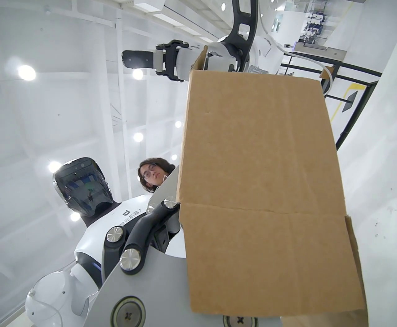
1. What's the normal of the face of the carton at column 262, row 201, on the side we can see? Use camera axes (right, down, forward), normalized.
x=0.01, y=-0.32, z=-0.95
